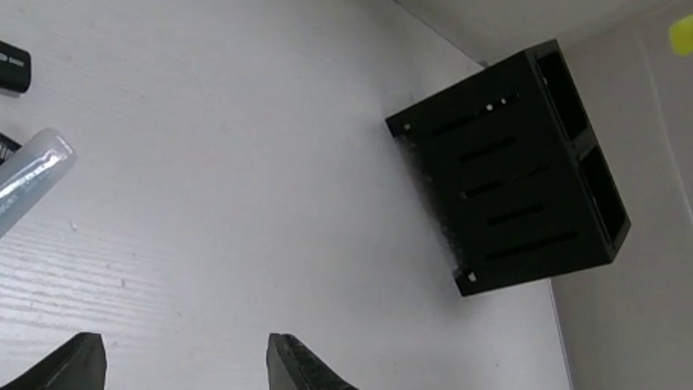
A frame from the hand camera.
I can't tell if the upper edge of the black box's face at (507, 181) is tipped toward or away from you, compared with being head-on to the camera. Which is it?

Toward

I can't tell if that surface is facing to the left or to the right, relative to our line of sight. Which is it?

Left

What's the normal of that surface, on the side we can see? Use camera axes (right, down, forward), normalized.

[-0.48, 0.25, -0.84]

